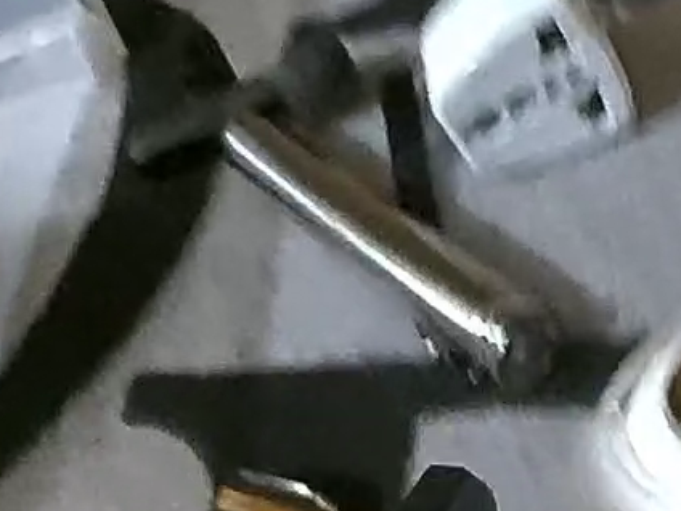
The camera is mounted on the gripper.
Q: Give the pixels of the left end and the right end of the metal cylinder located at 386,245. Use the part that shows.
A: 230,121 and 549,363
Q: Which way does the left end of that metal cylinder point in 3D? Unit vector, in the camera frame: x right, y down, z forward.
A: (-0.54, -0.42, 0.73)
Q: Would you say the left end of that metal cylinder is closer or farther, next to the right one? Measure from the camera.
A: Farther
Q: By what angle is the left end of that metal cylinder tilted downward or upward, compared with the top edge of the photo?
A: Upward by 37 degrees
